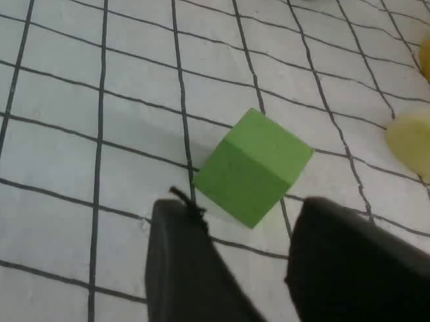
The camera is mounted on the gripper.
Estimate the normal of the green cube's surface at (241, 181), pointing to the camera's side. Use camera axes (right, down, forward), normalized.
x=-0.34, y=0.44, z=-0.83
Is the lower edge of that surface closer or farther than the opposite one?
farther
